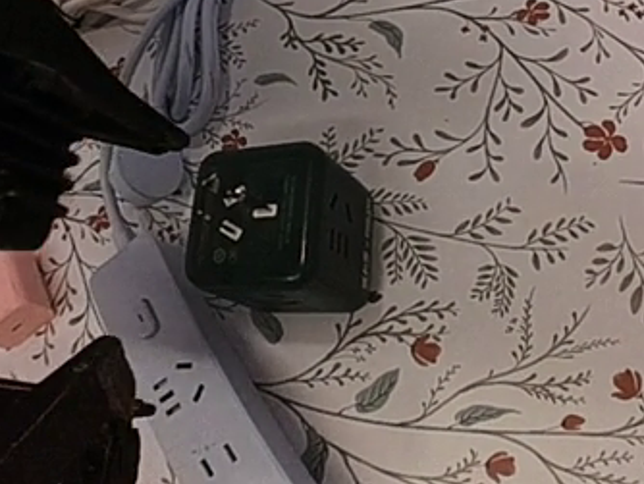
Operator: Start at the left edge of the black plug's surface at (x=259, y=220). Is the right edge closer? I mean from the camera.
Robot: yes
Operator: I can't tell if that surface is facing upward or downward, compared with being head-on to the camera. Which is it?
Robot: upward
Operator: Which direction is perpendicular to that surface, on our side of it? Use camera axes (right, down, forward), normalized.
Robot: x=-0.42, y=-0.25, z=-0.87
